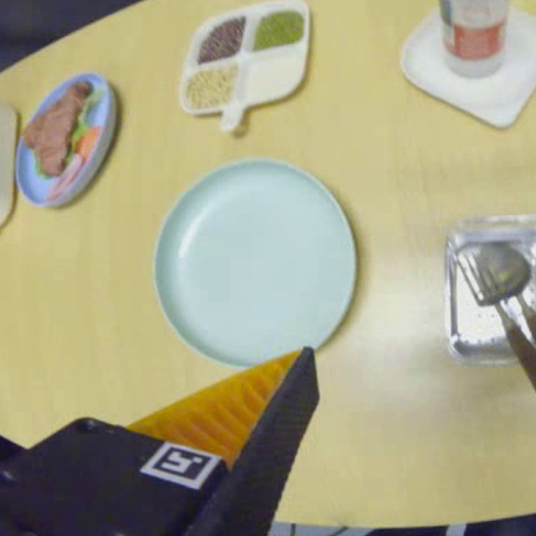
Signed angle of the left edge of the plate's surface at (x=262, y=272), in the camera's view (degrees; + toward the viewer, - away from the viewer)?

-26

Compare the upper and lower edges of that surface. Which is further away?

The upper edge.

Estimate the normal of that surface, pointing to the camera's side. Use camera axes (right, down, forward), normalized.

[-0.43, -0.15, -0.89]

